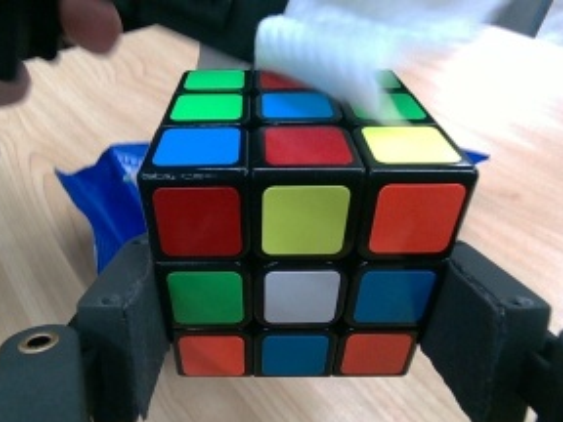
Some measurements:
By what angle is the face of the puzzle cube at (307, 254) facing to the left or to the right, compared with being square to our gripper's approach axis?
0 degrees

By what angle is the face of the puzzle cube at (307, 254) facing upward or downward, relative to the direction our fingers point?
down by 14 degrees

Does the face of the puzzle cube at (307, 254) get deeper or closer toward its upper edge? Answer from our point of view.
closer

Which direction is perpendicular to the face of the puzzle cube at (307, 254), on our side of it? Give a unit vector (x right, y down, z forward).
[0.05, 0.48, -0.87]

